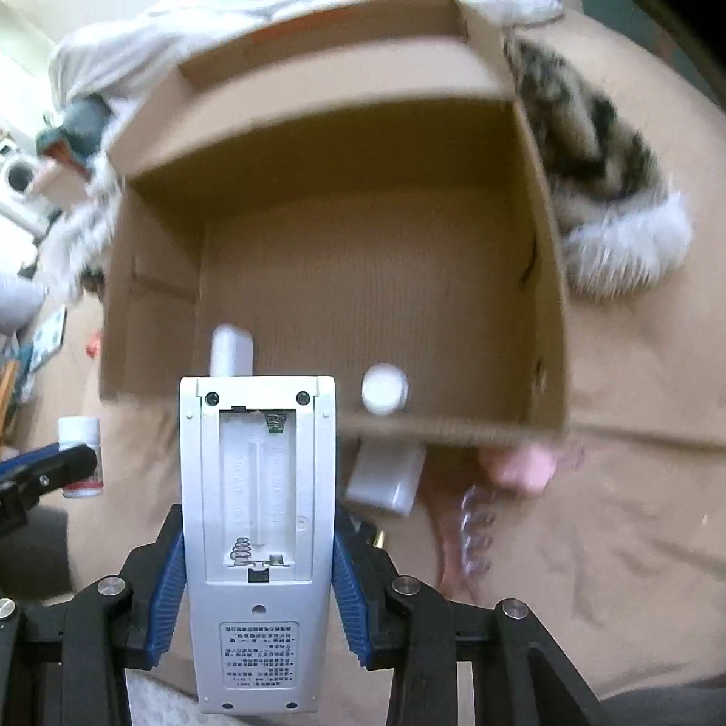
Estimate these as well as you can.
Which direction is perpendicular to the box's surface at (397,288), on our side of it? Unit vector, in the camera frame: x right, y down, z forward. [-0.25, -0.12, -0.96]
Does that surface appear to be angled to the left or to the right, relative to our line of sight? to the left
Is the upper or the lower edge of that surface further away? the upper edge
